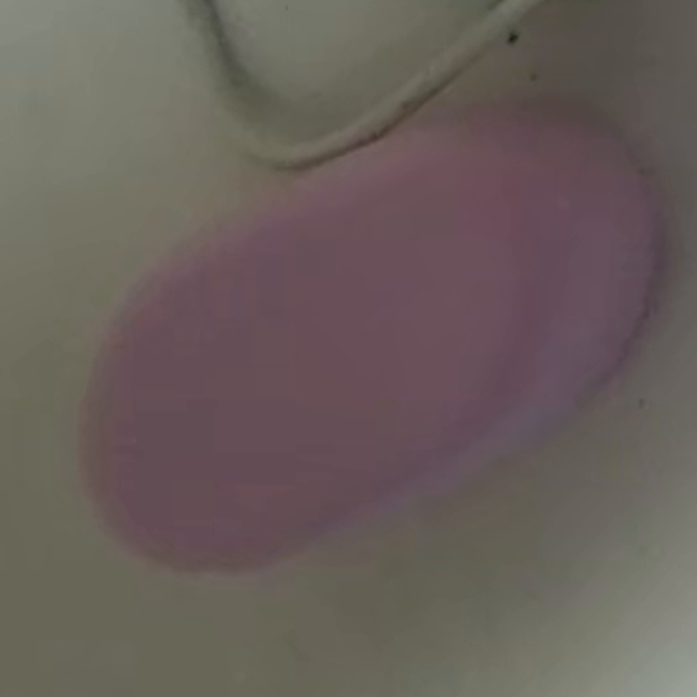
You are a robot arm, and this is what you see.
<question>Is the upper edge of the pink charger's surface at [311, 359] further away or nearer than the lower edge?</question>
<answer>nearer</answer>
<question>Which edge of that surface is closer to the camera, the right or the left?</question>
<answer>the right edge</answer>
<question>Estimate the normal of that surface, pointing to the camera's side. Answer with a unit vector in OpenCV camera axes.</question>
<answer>x=-0.46, y=0.20, z=-0.87</answer>
